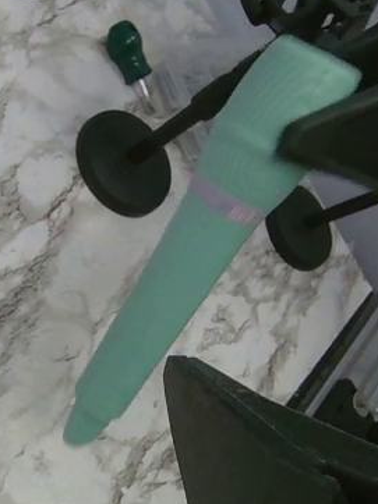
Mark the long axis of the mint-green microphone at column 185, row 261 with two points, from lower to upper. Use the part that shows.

column 75, row 447 and column 311, row 45

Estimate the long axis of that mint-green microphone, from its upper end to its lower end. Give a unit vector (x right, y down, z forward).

[-0.45, 0.81, 0.37]

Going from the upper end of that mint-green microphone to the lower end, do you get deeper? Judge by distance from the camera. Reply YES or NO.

YES

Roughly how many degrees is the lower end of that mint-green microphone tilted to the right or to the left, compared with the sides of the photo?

Left by 30 degrees.

